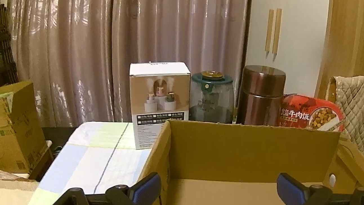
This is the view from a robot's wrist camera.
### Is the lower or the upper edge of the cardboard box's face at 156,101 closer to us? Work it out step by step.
Normal (right, down, forward): (0.18, 0.36, -0.91)
Result: The upper edge.

